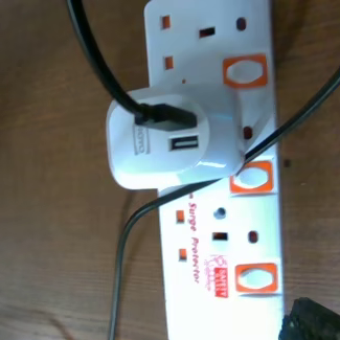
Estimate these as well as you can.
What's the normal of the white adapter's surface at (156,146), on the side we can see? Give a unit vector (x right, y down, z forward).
x=-0.40, y=0.12, z=-0.91
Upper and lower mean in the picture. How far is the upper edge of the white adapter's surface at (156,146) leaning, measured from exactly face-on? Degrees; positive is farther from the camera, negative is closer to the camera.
-4
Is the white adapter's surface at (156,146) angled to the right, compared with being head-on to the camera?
no
